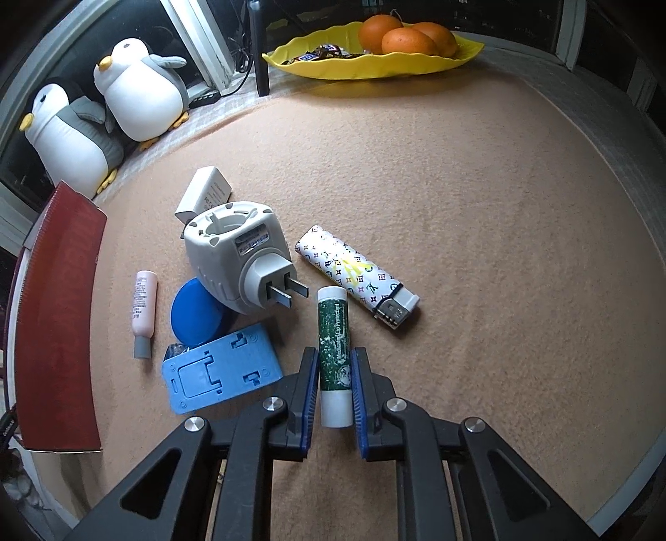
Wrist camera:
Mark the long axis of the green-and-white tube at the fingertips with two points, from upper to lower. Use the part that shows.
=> x=333, y=286 and x=335, y=427
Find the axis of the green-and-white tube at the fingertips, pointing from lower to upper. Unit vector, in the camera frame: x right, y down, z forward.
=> x=-0.01, y=-0.91, z=0.42
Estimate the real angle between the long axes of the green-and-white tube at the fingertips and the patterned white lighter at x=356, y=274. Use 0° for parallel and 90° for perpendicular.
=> 46 degrees
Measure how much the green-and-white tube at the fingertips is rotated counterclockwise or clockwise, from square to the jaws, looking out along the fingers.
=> Counterclockwise by 1 degree
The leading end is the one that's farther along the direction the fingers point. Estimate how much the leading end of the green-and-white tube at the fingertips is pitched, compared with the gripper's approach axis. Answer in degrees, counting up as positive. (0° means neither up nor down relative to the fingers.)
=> 54
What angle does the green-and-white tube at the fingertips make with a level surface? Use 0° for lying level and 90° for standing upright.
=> 1 degree
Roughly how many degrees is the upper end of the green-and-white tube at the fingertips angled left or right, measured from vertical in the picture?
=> Left by 1 degree
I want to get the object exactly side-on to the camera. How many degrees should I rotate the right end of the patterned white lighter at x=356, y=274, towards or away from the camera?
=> Turn it away from the camera by 20 degrees
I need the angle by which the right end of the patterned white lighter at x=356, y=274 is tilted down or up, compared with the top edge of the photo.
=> Down by 38 degrees
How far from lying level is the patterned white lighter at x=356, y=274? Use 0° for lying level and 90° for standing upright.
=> 0 degrees
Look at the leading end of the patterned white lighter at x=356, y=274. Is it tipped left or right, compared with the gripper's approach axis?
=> Left
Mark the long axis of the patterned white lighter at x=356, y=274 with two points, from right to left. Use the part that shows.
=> x=408, y=316 and x=303, y=233
